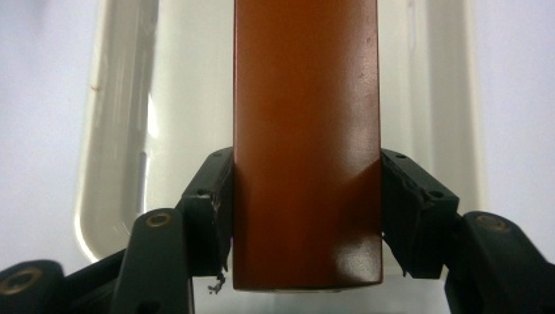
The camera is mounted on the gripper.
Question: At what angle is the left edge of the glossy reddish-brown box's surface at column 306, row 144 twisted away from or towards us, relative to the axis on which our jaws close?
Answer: 1° away

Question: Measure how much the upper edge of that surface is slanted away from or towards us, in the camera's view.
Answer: 7° away

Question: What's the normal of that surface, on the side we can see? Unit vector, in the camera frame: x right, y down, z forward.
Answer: x=0.00, y=-0.07, z=-1.00

